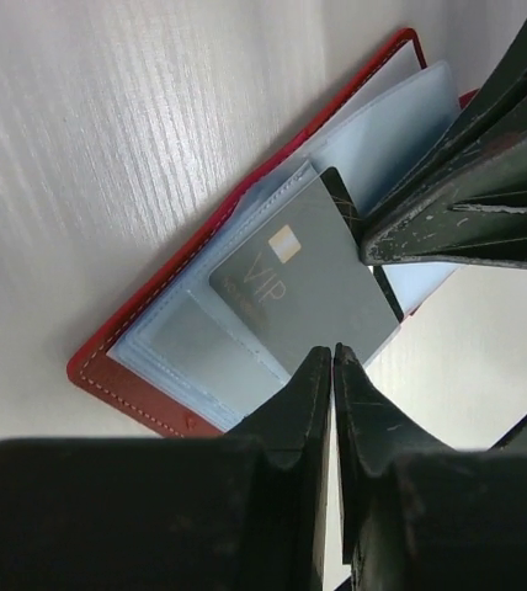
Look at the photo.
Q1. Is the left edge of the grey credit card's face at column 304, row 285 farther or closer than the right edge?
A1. closer

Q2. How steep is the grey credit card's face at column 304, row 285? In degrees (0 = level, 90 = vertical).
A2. 3 degrees

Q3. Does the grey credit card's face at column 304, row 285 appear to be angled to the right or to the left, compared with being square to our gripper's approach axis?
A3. right

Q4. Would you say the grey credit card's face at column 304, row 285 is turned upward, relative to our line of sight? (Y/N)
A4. N

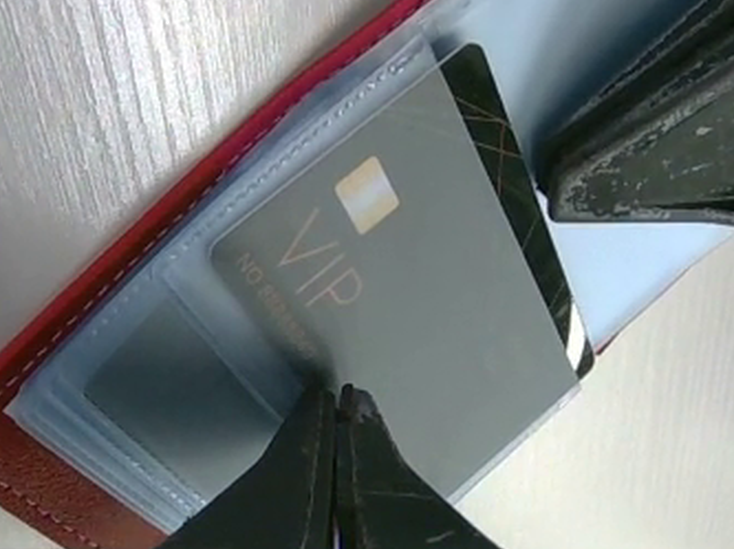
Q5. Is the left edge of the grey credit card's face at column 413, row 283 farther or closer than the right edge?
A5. closer

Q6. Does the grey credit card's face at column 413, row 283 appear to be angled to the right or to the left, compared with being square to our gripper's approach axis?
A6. right

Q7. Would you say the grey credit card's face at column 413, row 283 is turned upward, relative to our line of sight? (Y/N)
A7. N

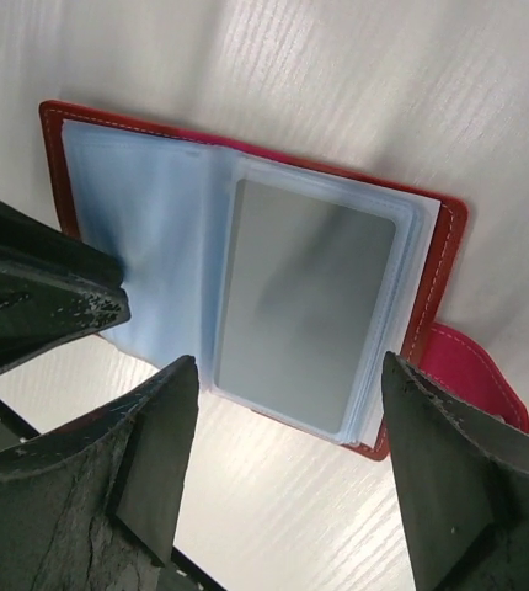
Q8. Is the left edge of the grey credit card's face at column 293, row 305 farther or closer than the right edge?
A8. farther

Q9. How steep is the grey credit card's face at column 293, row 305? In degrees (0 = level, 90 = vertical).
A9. 1 degree

